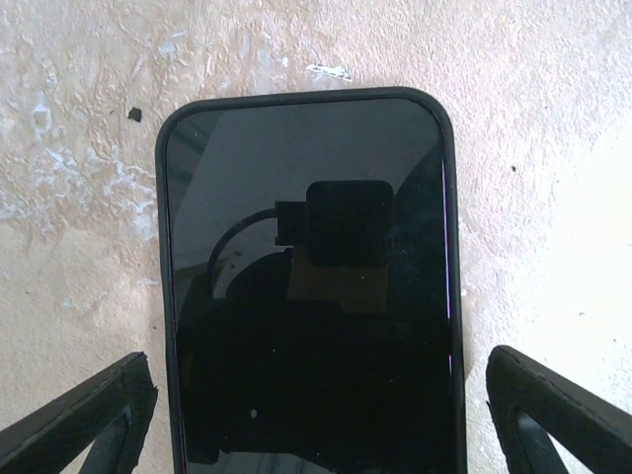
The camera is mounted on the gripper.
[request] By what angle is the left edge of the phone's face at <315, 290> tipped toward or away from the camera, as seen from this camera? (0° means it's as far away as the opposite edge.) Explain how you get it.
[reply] Normal (right, down, forward): x=-0.05, y=0.08, z=-1.00
Result: 3° away
